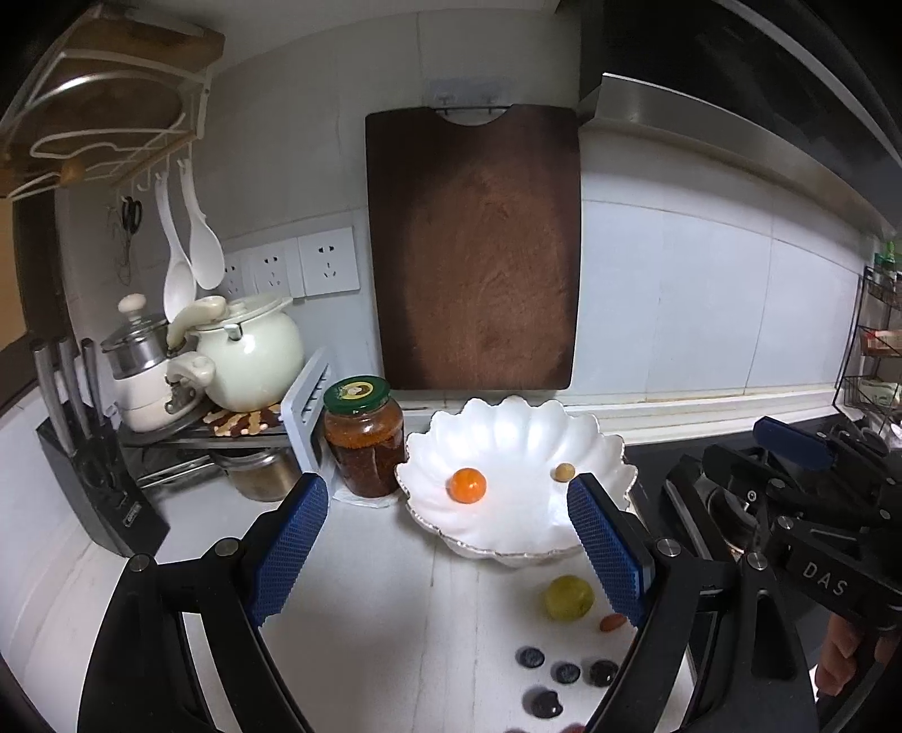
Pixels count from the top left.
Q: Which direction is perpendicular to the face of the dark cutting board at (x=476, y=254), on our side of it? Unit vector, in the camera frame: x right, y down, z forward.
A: (-0.06, 0.41, -0.91)
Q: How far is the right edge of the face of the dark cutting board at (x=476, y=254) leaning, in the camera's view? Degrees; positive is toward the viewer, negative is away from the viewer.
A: 0
